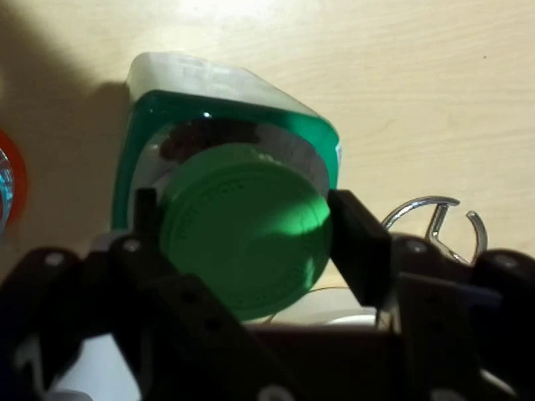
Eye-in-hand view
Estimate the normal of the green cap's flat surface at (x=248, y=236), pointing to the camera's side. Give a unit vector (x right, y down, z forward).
x=0.30, y=0.30, z=-0.91
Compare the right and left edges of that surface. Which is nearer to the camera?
left
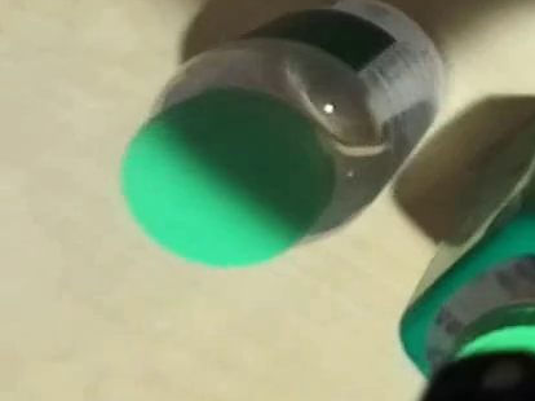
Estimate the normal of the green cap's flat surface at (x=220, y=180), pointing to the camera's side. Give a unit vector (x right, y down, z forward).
x=-0.27, y=0.36, z=-0.89
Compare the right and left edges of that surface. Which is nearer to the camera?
right
